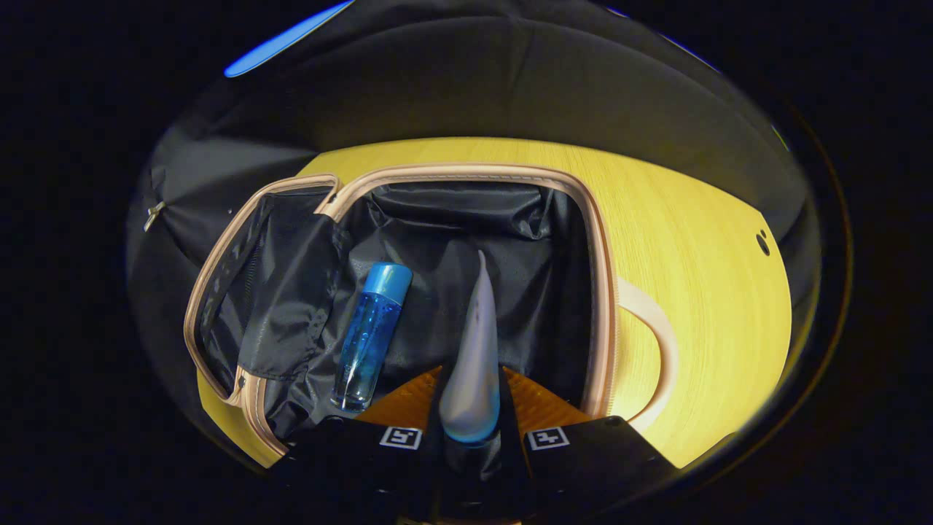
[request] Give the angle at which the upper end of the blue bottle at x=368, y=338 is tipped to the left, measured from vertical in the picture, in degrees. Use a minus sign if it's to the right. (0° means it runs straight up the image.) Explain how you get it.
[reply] Ends: upper x=395, y=263; lower x=350, y=413
Result: -17
